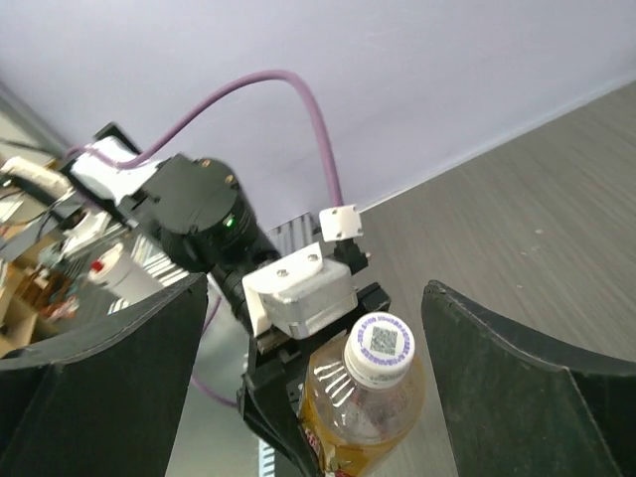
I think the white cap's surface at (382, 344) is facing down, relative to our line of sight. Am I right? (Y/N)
N
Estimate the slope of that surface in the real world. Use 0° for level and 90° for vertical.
30°.
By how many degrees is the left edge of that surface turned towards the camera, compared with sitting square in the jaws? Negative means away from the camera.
0
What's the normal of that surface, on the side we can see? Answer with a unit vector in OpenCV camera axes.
[0.01, -0.60, -0.80]
